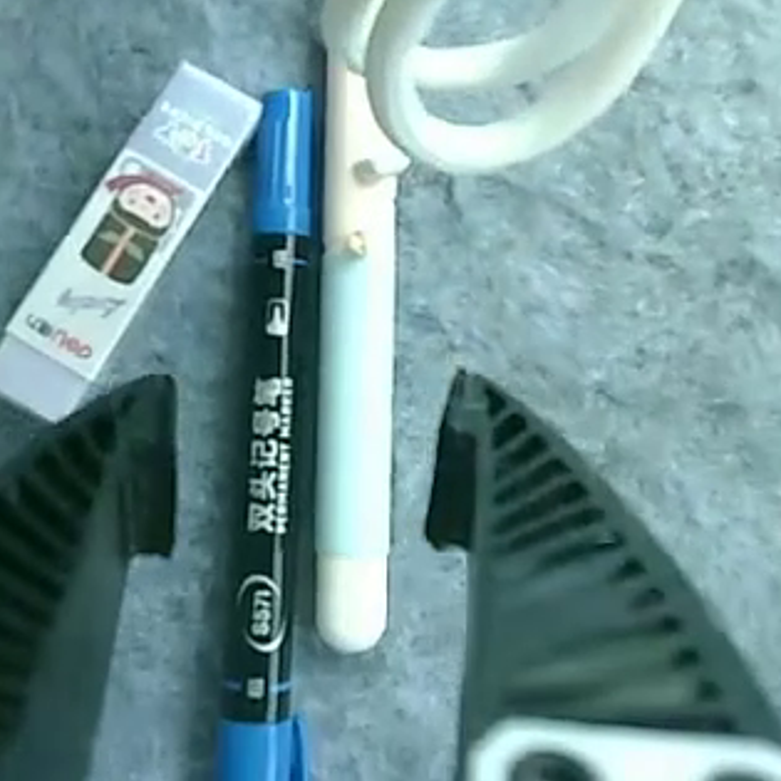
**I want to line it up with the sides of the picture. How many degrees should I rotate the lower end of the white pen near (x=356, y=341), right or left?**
0 degrees

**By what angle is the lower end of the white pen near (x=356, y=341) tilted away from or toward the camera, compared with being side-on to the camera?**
2 degrees toward

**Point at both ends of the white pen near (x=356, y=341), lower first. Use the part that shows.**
(x=354, y=651) and (x=358, y=53)

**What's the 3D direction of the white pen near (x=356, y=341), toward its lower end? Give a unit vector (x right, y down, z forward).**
[-0.01, 1.00, 0.00]

